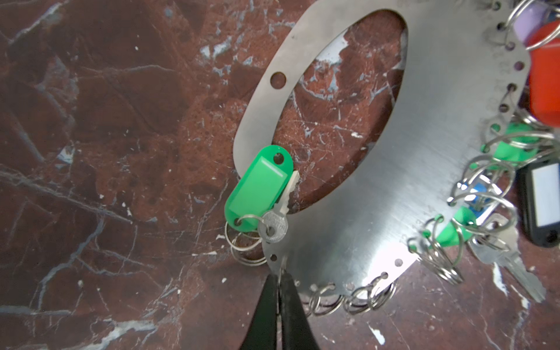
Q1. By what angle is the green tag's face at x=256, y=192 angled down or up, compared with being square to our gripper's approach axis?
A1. 22° up.

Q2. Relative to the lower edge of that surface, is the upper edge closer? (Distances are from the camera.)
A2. Yes.

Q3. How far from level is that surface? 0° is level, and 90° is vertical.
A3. 6°.

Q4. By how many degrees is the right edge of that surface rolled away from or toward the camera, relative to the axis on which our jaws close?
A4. 1° away from the camera.

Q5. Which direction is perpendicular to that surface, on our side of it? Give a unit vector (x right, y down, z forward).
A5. [0.04, 0.08, -1.00]

